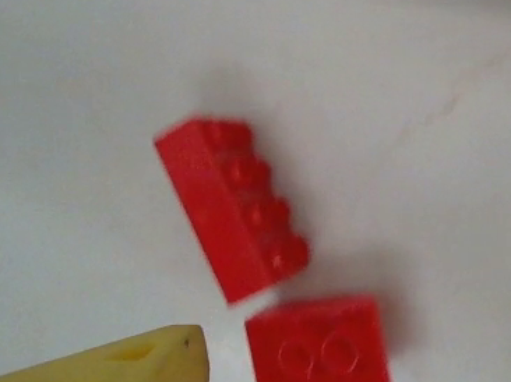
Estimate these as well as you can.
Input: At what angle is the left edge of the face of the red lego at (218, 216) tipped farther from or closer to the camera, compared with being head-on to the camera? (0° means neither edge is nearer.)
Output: farther from the camera by 29 degrees
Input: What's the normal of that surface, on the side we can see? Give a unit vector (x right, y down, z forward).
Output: [-0.43, 0.08, -0.90]
